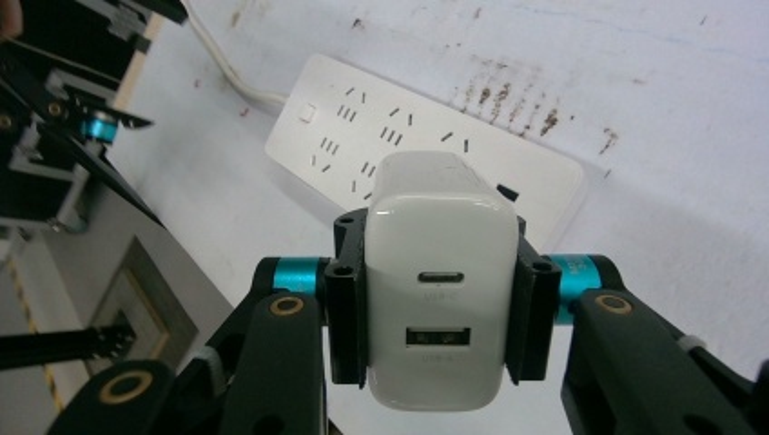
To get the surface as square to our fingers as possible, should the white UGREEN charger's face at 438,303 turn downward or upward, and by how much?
turn it downward by 2 deg

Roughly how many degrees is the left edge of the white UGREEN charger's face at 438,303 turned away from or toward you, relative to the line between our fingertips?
away from me by 1 deg

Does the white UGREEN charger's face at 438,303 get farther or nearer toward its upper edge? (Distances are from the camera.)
nearer

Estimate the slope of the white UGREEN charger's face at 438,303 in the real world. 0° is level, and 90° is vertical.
39 deg

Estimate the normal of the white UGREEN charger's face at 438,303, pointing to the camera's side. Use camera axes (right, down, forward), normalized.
[-0.02, 0.28, -0.96]

